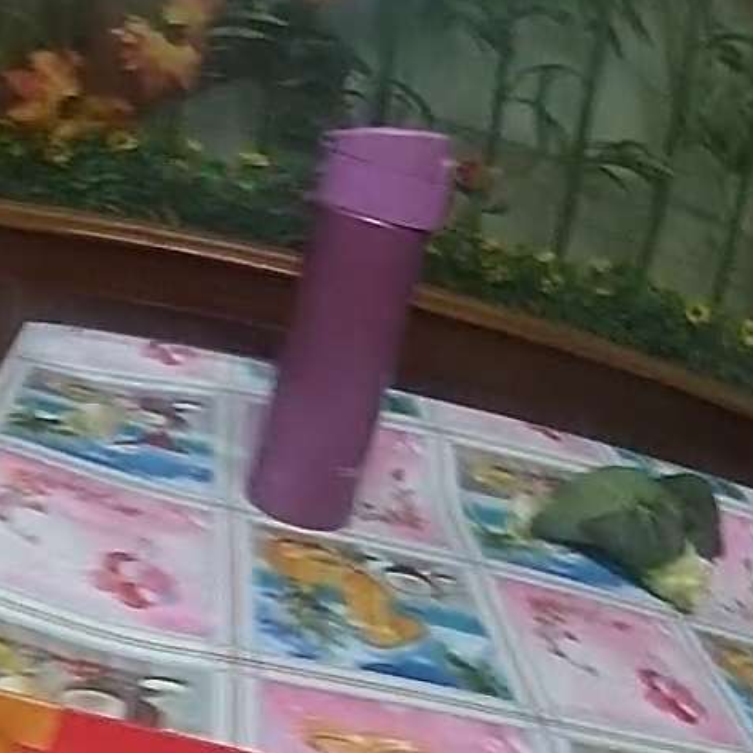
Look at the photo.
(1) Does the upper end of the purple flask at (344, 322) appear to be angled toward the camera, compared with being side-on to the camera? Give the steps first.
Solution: Ends: upper (394, 121); lower (287, 523)
Axis, lower to upper (right, down, forward): [0.29, -0.92, -0.26]
Result: yes
